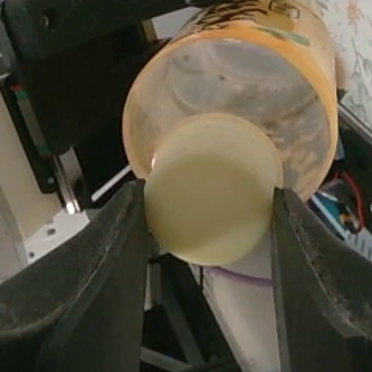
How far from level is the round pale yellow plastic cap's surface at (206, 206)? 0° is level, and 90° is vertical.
65 degrees

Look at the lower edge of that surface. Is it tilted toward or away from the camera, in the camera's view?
away

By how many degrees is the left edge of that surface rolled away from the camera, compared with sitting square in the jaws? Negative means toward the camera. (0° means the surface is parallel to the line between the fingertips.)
3

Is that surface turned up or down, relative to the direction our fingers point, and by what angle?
32 degrees up

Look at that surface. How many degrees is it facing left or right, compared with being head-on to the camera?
5 degrees left

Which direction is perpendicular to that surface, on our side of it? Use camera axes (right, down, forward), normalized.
[-0.11, 0.41, -0.91]

